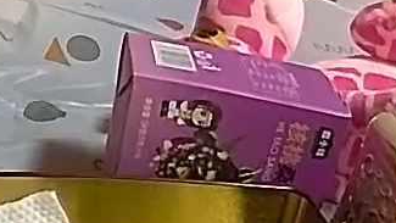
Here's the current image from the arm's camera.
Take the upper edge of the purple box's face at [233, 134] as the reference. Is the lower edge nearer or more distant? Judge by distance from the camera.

More distant

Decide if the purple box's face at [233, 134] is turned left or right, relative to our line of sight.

Right

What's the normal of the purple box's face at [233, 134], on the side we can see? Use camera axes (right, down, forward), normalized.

(0.14, 0.39, -0.91)

